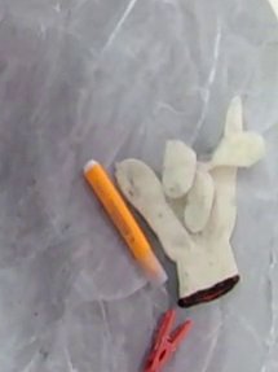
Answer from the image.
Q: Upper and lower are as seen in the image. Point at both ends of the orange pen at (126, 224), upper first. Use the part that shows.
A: (87, 163) and (161, 285)
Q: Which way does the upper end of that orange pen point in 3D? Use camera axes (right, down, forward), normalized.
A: x=-0.60, y=-0.80, z=-0.01
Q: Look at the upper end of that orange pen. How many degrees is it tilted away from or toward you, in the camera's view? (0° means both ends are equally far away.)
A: toward me by 3°
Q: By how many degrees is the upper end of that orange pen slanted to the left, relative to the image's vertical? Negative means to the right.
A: 31
